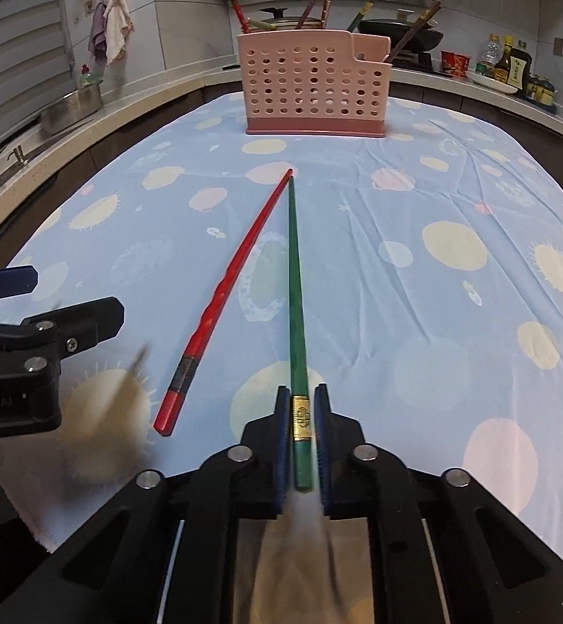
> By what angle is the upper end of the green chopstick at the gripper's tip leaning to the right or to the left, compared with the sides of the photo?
3° to the left
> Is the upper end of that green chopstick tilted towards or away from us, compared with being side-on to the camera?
Away from us
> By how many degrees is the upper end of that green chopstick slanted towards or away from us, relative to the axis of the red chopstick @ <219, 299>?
3° away from us
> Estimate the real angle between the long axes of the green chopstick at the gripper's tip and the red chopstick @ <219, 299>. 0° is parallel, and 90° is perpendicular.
15°
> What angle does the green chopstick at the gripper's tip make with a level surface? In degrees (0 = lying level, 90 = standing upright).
1°
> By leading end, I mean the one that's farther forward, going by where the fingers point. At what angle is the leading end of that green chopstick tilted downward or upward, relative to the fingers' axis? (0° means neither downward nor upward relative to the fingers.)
39° upward
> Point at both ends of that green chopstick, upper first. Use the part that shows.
<291, 175> and <305, 491>
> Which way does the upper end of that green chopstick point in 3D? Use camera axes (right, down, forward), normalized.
(0.00, -0.78, 0.62)
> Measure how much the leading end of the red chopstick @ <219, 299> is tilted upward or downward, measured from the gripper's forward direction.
40° upward
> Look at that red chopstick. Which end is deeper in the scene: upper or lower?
The upper end
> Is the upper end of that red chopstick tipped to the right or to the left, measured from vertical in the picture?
To the right
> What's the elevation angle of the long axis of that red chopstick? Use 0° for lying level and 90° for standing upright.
0°
